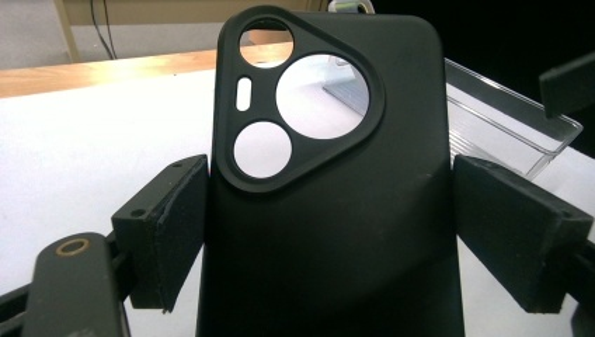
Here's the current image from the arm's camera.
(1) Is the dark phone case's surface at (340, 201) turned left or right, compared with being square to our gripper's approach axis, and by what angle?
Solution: left by 5 deg
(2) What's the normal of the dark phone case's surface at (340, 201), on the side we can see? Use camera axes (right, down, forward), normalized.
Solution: [-0.07, -0.16, -0.98]
